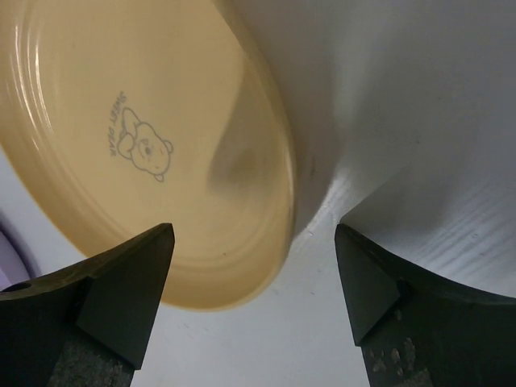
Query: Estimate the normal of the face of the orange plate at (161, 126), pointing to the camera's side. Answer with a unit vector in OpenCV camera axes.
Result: (-0.45, 0.45, -0.77)
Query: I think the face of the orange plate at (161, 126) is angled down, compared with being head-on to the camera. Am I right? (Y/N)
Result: Y
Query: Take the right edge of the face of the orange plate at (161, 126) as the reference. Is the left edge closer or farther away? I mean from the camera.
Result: farther away
